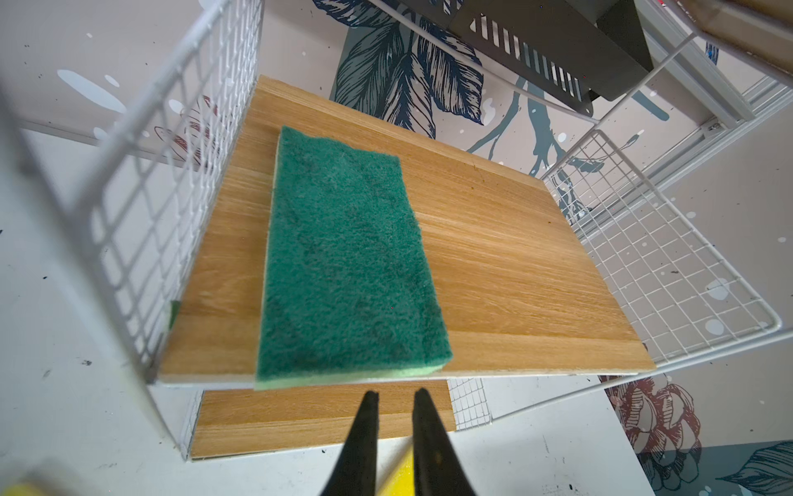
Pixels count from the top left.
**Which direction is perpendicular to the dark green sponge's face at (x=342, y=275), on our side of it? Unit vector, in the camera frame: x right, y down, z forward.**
x=0.39, y=-0.56, z=-0.73

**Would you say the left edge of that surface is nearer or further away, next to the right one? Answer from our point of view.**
nearer

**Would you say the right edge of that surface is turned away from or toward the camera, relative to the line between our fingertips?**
away from the camera

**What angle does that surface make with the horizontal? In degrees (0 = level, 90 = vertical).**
2 degrees

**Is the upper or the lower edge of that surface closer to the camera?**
the lower edge

